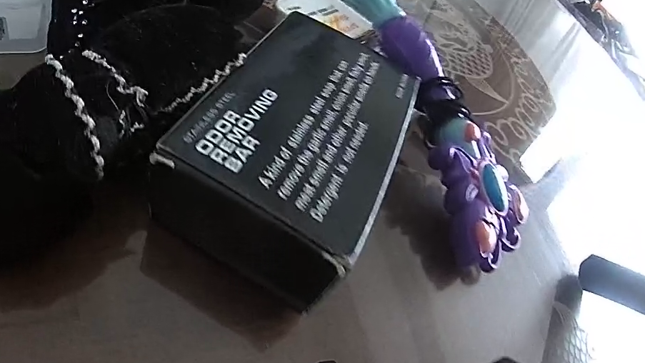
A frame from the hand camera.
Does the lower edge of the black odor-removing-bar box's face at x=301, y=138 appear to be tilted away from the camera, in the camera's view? no
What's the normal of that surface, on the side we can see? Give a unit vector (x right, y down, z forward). (0.38, -0.60, -0.71)
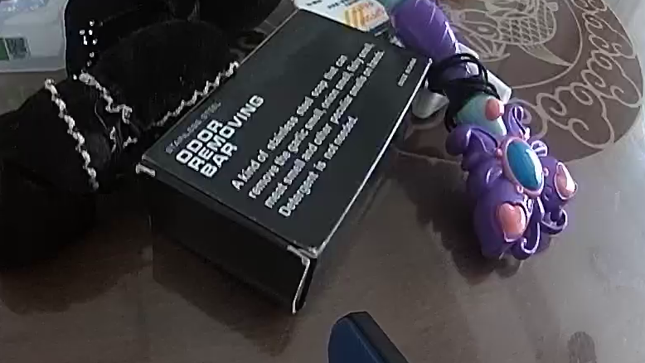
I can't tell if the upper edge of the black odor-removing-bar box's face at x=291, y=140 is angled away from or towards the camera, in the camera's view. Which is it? away from the camera
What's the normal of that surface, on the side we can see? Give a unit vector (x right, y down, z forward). (0.17, -0.63, -0.75)
